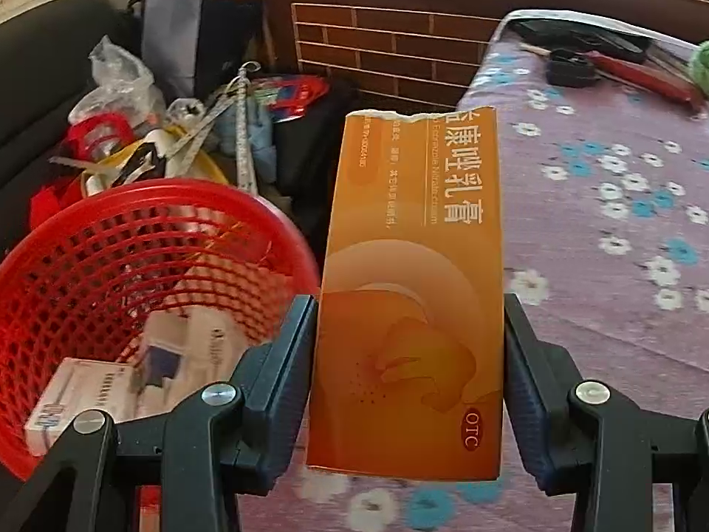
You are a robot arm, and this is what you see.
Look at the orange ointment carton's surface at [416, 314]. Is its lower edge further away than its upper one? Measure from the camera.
no
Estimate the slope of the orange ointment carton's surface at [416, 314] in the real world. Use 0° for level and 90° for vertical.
28°
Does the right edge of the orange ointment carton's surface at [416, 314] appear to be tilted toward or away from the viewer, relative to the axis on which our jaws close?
toward
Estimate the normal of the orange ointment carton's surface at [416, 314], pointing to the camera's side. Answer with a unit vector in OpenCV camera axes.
(-0.24, -0.31, -0.92)
